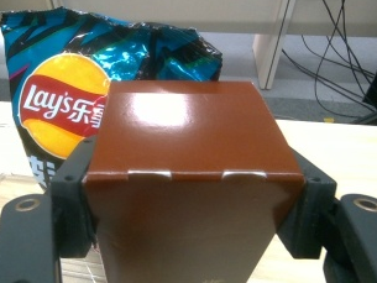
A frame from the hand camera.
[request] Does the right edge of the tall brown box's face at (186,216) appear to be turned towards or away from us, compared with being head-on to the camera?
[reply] Away from us.
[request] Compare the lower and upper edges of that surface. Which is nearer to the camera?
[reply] The upper edge.
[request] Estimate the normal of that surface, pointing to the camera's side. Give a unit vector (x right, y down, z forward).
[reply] [0.12, 0.62, -0.78]
